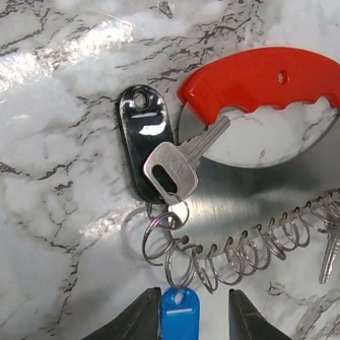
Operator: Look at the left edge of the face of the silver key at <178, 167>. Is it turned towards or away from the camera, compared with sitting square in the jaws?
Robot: towards
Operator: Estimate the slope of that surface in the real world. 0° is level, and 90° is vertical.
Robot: 10 deg
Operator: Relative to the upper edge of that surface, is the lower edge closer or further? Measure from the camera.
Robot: closer
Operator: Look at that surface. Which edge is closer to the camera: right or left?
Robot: left
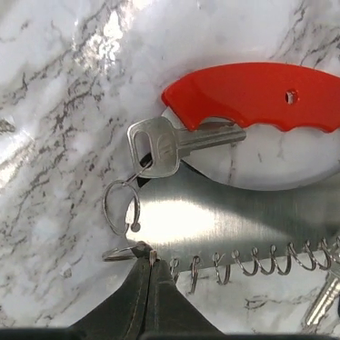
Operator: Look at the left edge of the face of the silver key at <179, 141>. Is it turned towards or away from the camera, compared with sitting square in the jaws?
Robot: towards
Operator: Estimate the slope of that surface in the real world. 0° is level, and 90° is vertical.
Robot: 8 deg
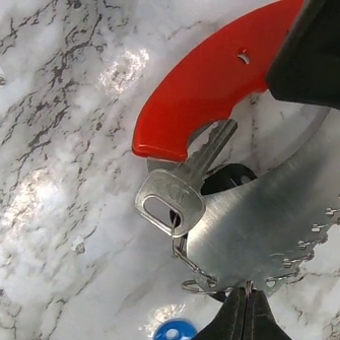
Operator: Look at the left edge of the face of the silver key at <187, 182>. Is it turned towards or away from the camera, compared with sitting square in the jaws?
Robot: towards
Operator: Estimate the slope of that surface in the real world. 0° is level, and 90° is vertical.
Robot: 20 deg
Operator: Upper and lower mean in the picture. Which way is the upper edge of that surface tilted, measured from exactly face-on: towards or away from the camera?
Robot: away
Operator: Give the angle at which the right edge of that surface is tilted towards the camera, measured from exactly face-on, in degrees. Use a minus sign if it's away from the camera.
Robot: -2
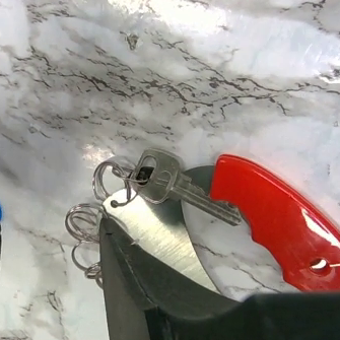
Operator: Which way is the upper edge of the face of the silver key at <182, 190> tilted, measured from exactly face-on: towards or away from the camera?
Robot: towards
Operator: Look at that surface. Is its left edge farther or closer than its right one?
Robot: farther
